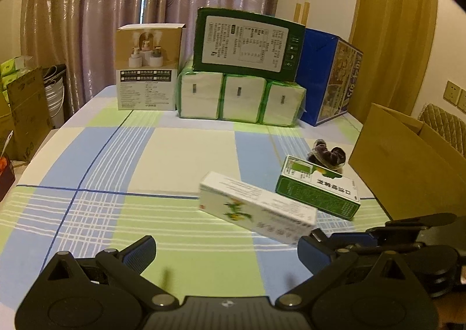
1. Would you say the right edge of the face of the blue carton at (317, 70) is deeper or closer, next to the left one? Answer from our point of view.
closer
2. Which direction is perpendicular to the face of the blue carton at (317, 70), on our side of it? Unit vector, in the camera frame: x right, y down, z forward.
(-0.65, 0.37, -0.67)
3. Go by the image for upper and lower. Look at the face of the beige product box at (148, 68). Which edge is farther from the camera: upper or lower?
the lower edge
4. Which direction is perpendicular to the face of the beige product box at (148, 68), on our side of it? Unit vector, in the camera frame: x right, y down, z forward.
(0.12, 0.58, -0.80)
